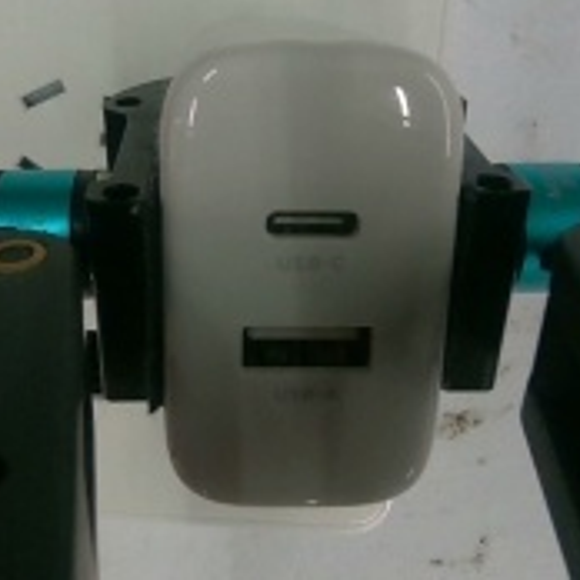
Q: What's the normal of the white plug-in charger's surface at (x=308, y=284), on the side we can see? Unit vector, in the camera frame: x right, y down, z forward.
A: [0.06, 0.36, -0.93]
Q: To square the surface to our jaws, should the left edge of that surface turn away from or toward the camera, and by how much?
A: Turn it 2 degrees toward the camera
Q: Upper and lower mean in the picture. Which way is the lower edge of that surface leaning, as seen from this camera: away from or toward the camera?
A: Away from the camera
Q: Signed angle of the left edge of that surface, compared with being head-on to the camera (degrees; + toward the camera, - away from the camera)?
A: 5
